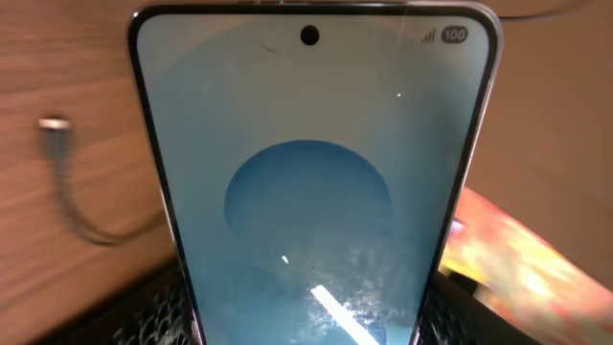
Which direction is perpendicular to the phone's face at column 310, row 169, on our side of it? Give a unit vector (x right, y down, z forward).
[-0.06, 0.43, -0.90]
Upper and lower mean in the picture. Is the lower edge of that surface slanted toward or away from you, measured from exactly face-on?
away from me
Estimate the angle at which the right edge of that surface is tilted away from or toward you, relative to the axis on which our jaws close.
3° toward me
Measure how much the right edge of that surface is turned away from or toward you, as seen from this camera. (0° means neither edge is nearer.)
3° toward me
